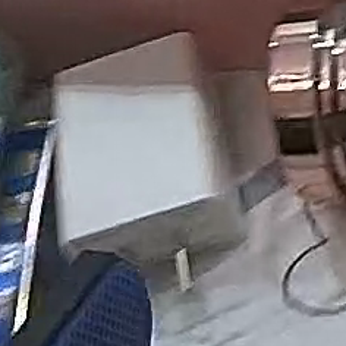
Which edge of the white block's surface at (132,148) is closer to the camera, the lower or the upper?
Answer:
lower
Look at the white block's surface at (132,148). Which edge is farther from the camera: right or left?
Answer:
left
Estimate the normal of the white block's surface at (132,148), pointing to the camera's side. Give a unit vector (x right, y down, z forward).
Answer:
(-0.36, -0.51, -0.78)
